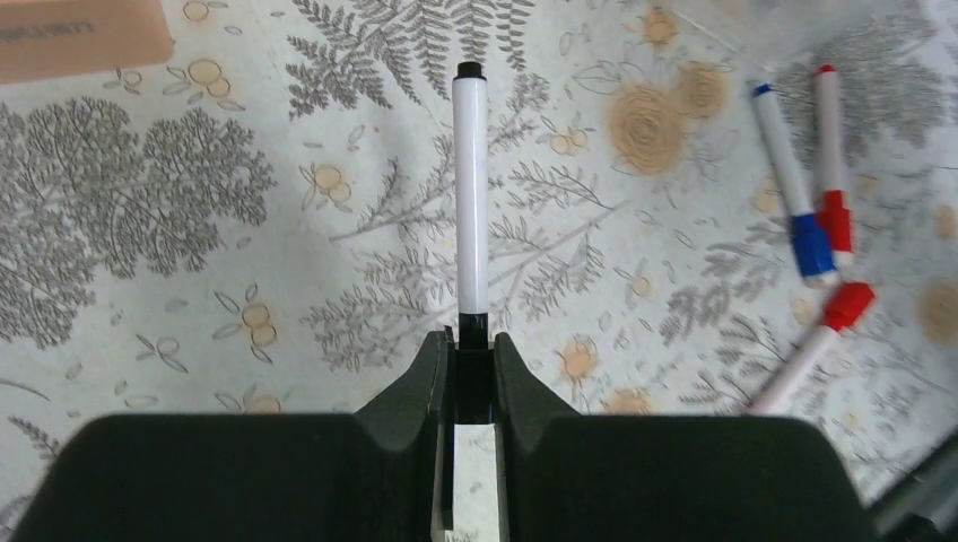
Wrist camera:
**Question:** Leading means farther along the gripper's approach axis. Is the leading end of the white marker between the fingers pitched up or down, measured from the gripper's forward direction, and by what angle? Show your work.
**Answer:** Ends: upper (469, 62); lower (473, 349)
Axis, lower to upper (right, down, forward): (-0.01, -1.00, -0.06)
Fingers: (0.00, -0.76, 0.65)
Result: 44 deg up

